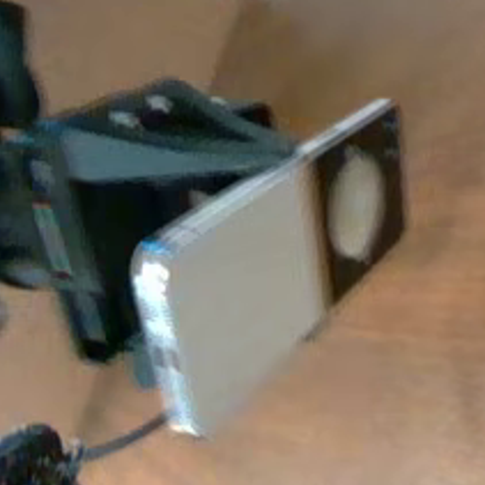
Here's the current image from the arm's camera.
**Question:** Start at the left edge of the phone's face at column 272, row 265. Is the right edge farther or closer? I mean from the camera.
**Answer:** farther

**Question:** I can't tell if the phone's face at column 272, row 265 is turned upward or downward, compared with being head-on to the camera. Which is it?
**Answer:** down

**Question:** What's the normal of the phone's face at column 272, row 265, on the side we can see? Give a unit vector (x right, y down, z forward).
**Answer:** x=0.81, y=0.11, z=-0.58

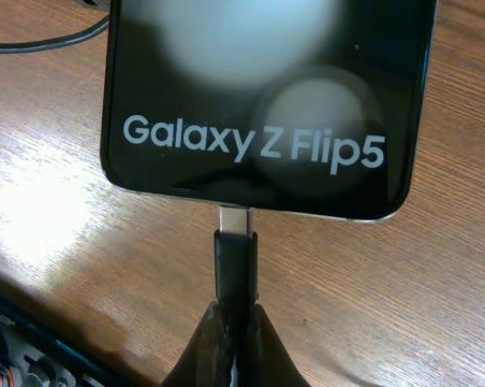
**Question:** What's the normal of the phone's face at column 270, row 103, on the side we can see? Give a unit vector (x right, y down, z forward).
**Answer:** x=-0.16, y=0.10, z=-0.98

